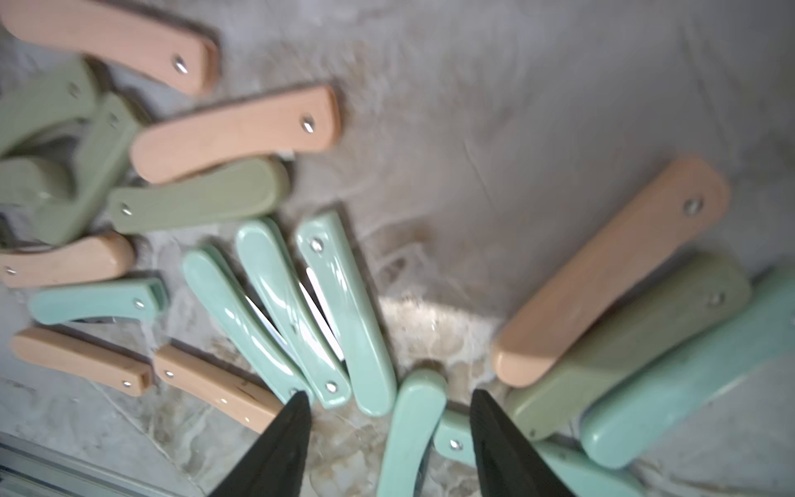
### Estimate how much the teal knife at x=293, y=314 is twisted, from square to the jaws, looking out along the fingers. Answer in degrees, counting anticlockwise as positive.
26

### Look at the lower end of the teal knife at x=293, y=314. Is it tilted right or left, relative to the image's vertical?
Right.

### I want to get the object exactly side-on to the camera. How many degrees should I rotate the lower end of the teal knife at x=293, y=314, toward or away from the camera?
Turn it 14 degrees toward the camera.

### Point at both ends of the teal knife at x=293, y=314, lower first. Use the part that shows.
x=342, y=405 and x=244, y=224

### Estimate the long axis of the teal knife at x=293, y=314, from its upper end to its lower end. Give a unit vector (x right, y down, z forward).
x=0.42, y=0.89, z=0.20

